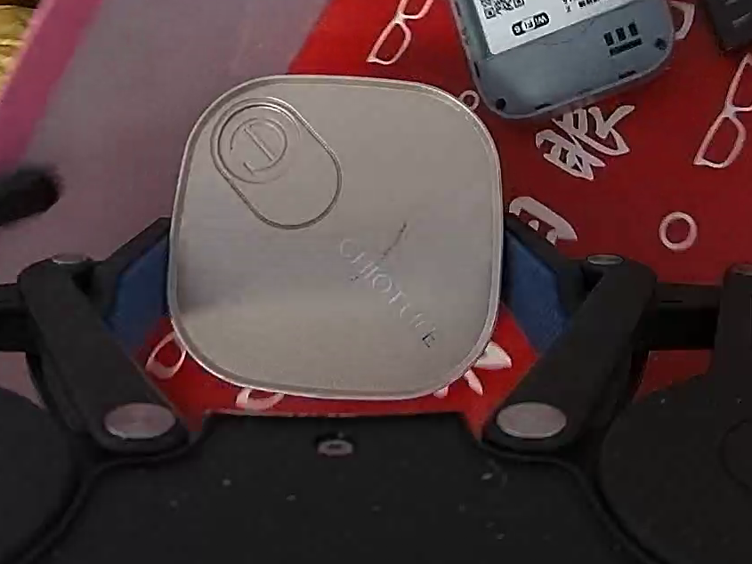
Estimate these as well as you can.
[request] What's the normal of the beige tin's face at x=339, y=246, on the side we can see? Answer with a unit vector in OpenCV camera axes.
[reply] (0.02, -0.10, -0.99)
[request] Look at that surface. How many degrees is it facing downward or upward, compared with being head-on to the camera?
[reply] up by 9°
